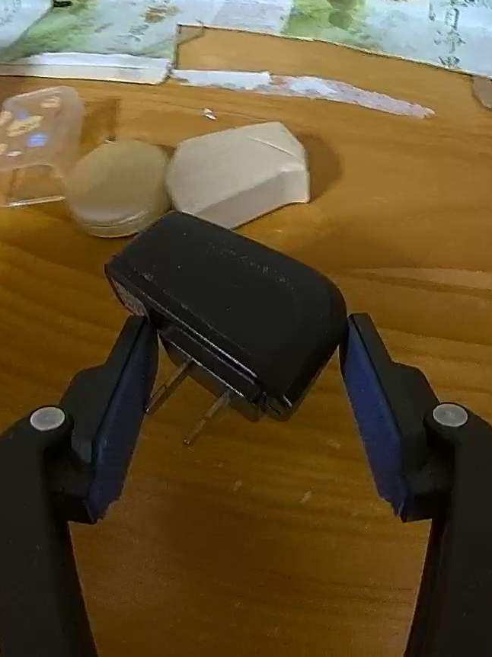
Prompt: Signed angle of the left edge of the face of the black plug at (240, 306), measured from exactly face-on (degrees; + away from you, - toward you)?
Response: 4

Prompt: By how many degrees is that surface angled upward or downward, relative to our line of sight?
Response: up by 29°

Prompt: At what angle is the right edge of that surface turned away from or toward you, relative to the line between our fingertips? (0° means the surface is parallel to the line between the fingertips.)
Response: toward by 3°

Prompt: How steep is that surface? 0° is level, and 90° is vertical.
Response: 6°

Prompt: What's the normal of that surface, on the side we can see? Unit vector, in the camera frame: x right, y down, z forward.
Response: x=-0.06, y=-0.45, z=-0.89

